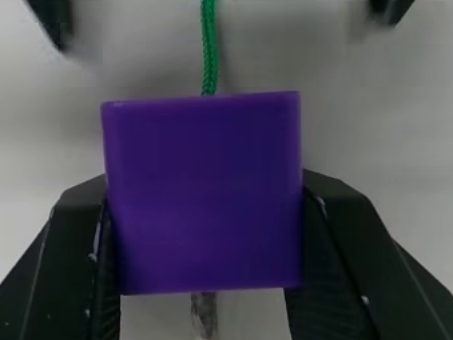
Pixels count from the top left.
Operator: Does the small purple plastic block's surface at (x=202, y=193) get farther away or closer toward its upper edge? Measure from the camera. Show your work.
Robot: Normal (right, down, forward): (0.11, 0.18, -0.98)
Result: closer
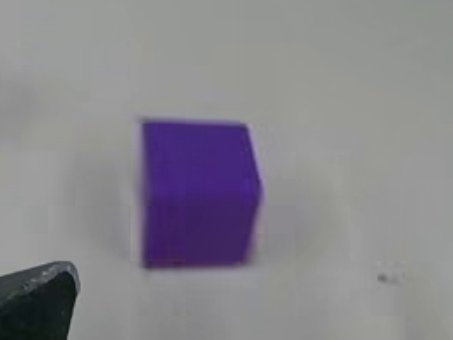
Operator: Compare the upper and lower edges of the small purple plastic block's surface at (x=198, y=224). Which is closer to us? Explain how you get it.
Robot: Normal (right, down, forward): (0.14, 0.62, -0.77)
Result: upper
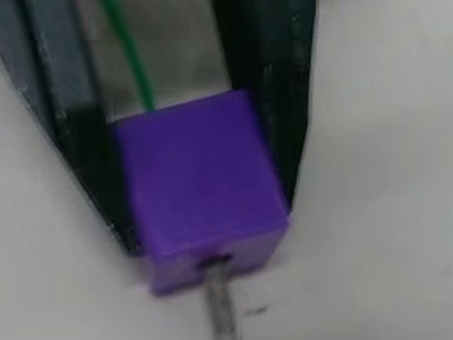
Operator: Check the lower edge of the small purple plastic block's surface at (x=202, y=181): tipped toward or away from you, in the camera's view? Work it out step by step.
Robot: Normal (right, down, forward): (0.07, -0.39, -0.92)
Result: toward
